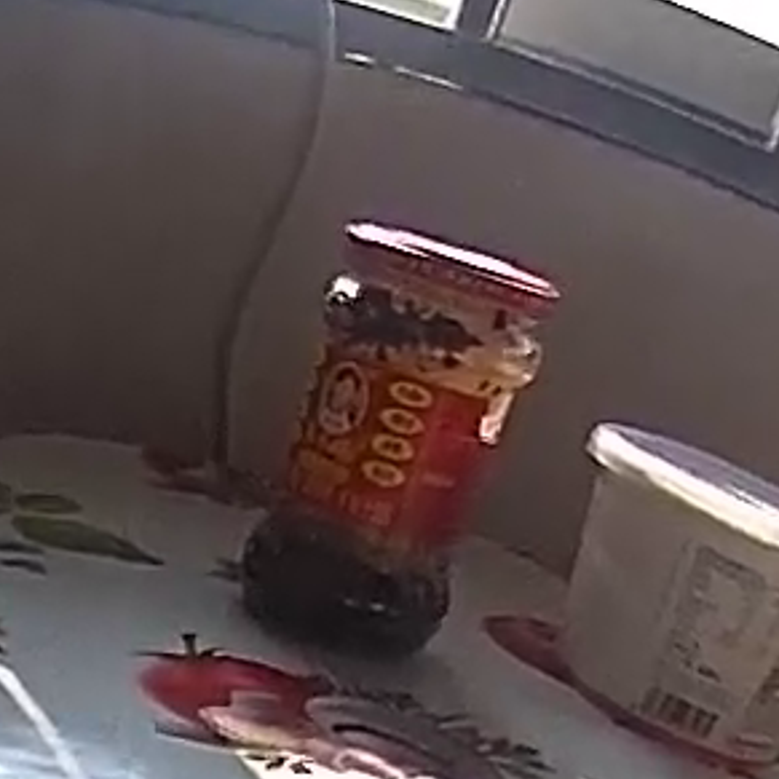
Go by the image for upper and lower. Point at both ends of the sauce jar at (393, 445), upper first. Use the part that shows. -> (457, 247) and (329, 647)
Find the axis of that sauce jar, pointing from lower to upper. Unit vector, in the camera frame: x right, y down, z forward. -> (0.29, -0.94, -0.15)
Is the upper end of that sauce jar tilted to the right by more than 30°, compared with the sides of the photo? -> no
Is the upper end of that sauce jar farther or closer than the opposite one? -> closer
